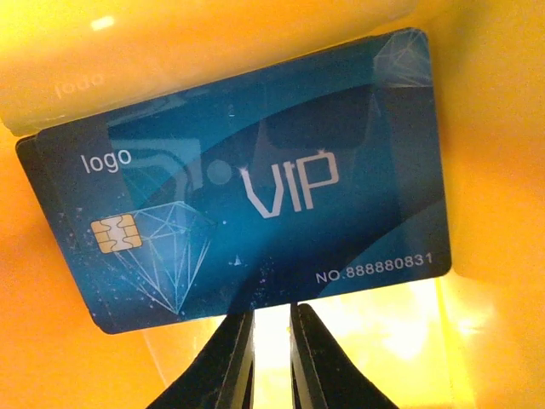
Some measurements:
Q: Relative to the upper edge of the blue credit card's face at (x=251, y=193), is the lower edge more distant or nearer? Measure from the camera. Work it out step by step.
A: Normal (right, down, forward): x=-0.09, y=0.30, z=-0.95
Result: more distant
